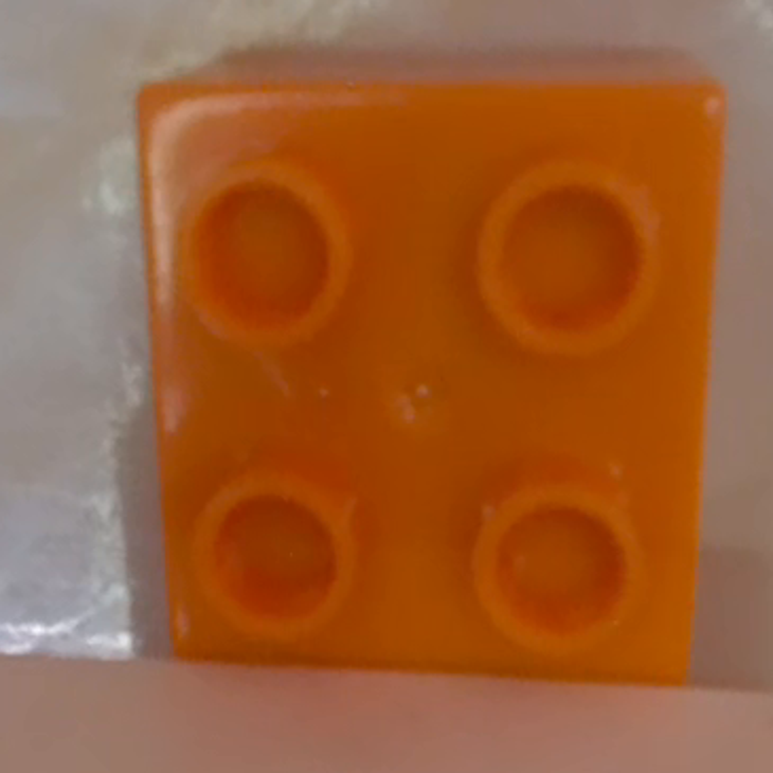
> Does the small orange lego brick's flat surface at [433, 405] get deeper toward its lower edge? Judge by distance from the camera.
yes
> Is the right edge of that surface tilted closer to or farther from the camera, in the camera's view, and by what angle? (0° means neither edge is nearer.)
closer by 4 deg
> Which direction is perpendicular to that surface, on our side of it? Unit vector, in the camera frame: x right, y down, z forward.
x=-0.09, y=0.26, z=-0.96
